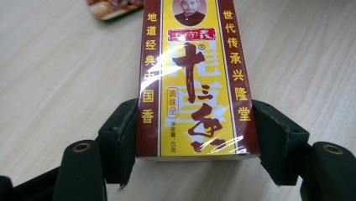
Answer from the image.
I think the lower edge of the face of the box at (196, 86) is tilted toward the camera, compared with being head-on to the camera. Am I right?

yep

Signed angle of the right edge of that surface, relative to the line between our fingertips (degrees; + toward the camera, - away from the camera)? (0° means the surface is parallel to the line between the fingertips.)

1

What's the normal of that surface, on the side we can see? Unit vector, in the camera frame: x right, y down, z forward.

[-0.02, -0.35, -0.93]

